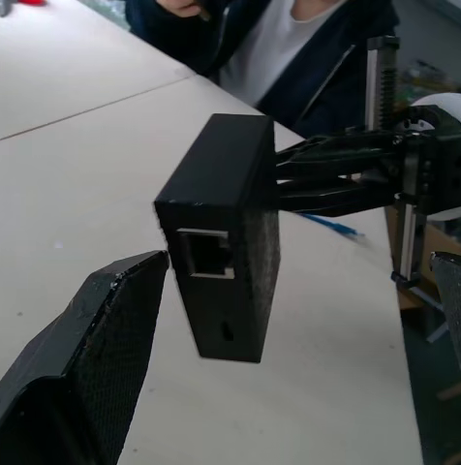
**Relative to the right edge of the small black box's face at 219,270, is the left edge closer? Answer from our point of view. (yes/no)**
no

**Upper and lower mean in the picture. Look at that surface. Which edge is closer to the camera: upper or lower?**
upper

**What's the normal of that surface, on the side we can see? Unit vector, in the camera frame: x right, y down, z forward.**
(-0.20, 0.53, -0.83)

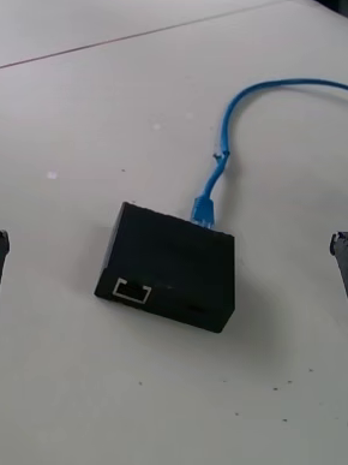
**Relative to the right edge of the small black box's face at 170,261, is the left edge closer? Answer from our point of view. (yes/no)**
yes

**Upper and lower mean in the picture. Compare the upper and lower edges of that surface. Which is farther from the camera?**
upper

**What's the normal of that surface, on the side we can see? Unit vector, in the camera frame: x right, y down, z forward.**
(0.33, -0.65, -0.69)

